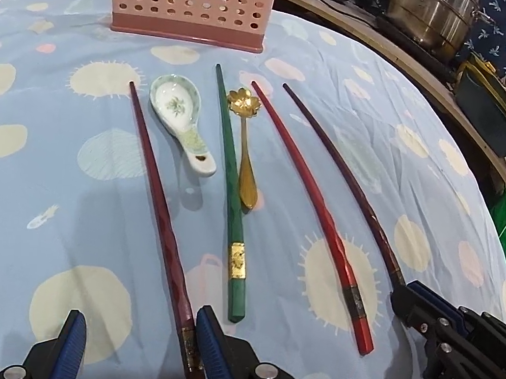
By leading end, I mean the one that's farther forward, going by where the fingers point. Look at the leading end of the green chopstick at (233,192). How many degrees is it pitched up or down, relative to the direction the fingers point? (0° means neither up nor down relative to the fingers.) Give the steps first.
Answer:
Ends: upper (217,64); lower (236,322)
Axis, lower to upper (right, down, forward): x=-0.09, y=-0.75, z=0.66
Fingers: x=-0.37, y=-0.11, z=0.92
Result: Up by 43 deg
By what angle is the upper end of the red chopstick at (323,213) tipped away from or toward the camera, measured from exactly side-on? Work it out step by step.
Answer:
Ends: upper (252,82); lower (366,354)
Axis, lower to upper (right, down, forward): x=-0.27, y=-0.78, z=0.57
Result: Away by 33 deg
